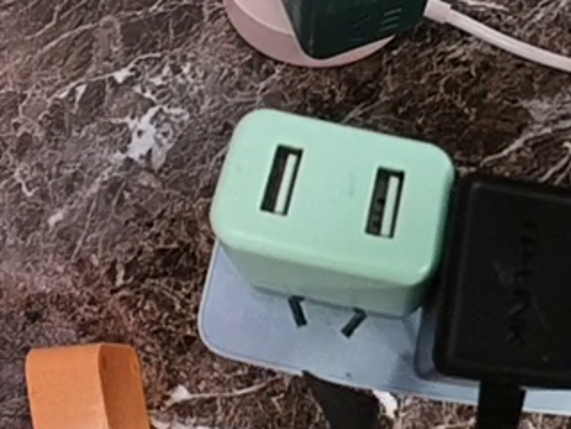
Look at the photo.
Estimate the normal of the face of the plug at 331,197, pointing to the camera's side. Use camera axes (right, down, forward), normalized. x=-0.14, y=-0.22, z=-0.97
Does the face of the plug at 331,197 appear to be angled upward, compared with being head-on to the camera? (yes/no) Yes.
